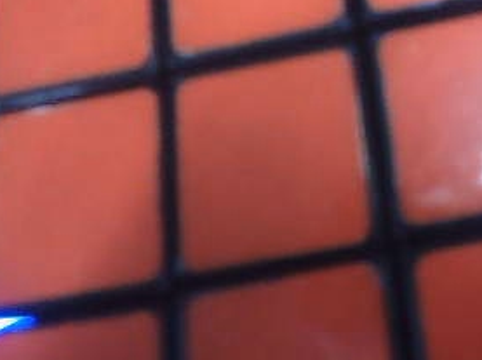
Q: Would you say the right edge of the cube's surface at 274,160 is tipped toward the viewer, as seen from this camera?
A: Yes
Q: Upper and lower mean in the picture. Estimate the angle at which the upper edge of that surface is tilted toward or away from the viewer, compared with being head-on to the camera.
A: 4° away
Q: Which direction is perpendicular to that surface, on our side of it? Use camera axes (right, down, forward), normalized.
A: x=-0.25, y=-0.04, z=-0.97
